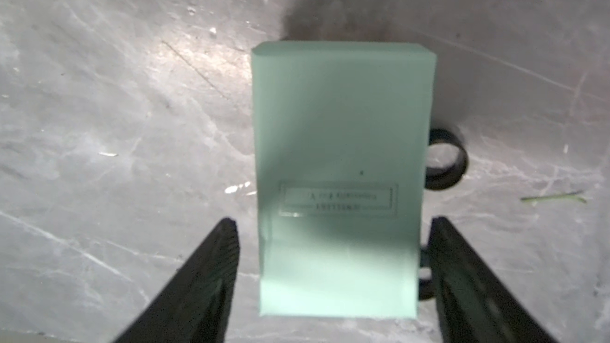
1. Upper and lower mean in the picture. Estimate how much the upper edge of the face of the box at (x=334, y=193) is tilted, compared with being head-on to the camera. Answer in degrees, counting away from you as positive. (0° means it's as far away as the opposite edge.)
-31
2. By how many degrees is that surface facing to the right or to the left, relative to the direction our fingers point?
0 degrees
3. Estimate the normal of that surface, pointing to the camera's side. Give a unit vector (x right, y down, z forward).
x=-0.06, y=0.46, z=-0.88
